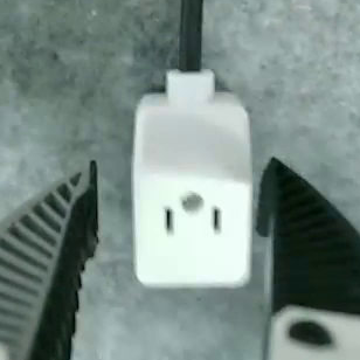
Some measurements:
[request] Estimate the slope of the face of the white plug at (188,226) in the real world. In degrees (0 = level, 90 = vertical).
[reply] 2°
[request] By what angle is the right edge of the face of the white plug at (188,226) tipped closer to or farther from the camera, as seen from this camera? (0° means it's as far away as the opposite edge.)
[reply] 1° farther from the camera
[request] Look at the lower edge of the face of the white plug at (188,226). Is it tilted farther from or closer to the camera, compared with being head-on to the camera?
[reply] Farther from the camera
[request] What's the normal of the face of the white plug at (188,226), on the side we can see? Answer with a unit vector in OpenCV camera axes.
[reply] x=0.00, y=0.47, z=-0.88
